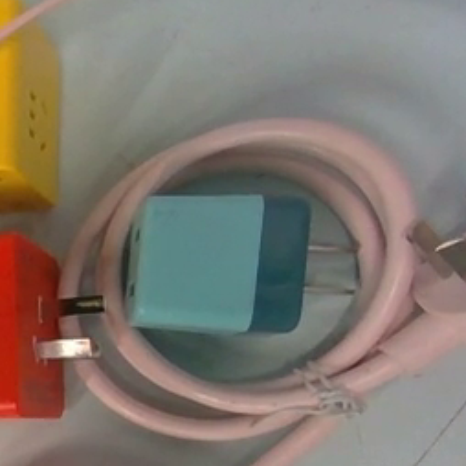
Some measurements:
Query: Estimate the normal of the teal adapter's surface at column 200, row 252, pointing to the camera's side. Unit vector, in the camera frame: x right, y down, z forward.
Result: (0.16, -0.22, -0.96)
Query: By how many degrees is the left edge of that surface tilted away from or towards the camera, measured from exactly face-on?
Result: 8 degrees towards.
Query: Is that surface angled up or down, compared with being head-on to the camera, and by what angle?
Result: 12 degrees up.
